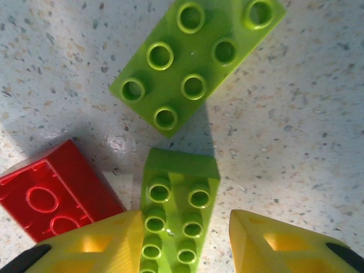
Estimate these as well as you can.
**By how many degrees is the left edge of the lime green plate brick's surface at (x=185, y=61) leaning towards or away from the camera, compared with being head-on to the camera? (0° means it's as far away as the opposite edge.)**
1° away

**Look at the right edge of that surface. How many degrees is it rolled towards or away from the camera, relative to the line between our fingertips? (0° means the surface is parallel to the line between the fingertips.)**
2° towards

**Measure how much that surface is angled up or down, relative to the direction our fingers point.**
6° up

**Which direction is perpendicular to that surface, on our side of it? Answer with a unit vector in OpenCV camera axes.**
x=-0.04, y=0.34, z=-0.94

